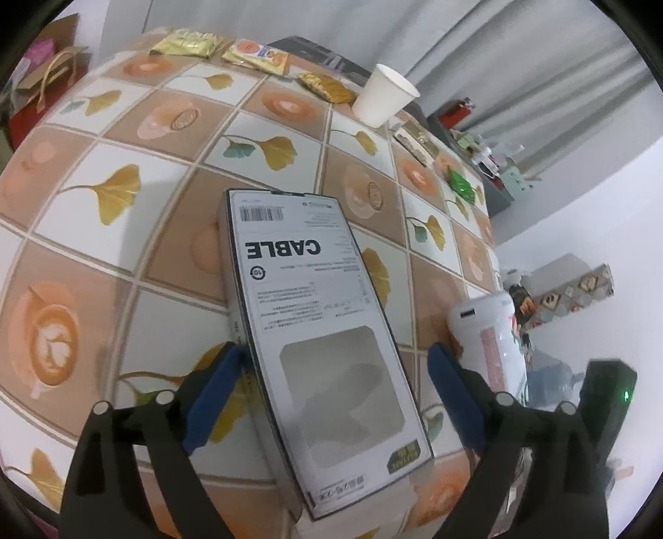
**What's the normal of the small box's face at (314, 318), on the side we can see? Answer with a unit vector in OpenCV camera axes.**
[0.46, -0.43, -0.78]

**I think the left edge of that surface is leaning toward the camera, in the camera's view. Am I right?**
Yes.

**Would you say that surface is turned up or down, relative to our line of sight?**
Up.

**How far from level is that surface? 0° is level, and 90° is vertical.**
2°.

